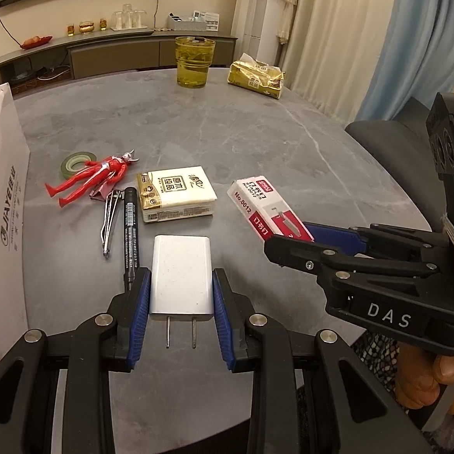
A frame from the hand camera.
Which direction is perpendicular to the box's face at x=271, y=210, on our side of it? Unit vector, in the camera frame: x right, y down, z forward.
[0.44, -0.57, -0.69]
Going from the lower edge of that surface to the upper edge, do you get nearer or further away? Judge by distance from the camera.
further away
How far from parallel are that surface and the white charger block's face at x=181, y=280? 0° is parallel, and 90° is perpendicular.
14 deg
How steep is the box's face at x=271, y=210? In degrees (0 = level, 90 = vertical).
14 deg
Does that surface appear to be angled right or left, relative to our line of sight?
right
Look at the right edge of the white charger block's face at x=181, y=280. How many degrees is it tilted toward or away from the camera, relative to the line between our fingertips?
away from the camera by 4 deg
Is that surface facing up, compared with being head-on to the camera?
yep
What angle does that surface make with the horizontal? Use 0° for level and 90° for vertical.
4 deg
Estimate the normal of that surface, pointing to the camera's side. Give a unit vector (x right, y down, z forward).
[0.23, -0.53, -0.82]
